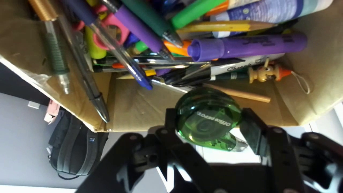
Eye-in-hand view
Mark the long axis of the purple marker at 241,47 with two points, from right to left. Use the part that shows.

307,42 and 187,51

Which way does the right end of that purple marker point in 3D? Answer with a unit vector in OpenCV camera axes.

[0.95, -0.14, 0.29]

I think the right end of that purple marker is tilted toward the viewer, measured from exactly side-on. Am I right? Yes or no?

No.

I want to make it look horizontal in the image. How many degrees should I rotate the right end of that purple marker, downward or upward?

Turn it down by 4 degrees.

